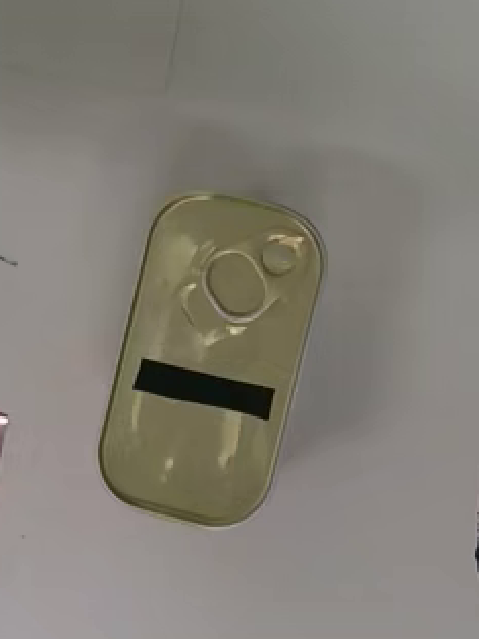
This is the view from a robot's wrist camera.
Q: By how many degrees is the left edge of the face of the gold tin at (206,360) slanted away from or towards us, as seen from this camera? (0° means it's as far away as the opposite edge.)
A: 4° away from us
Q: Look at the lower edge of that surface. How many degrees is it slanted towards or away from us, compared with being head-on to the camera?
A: 2° towards us
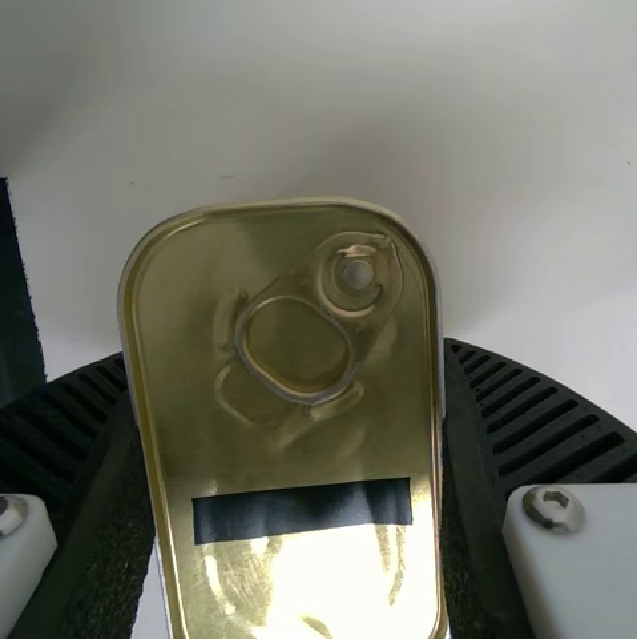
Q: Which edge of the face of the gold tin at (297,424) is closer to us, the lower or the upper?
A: The upper edge
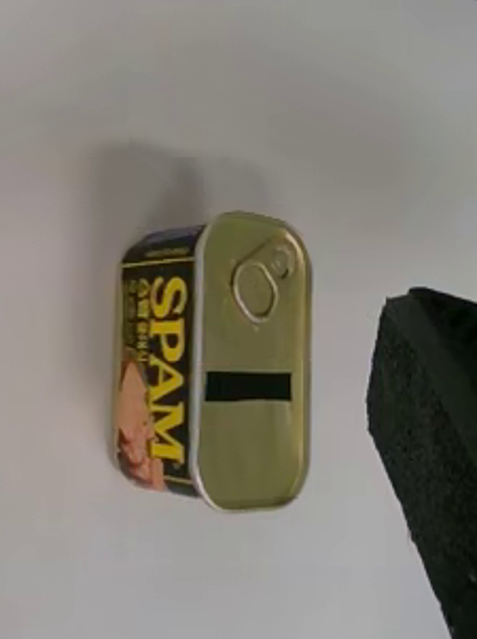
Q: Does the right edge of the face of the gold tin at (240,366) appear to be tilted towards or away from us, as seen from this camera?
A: Away from us
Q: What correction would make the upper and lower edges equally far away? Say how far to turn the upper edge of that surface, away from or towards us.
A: Turn it 3° away from us
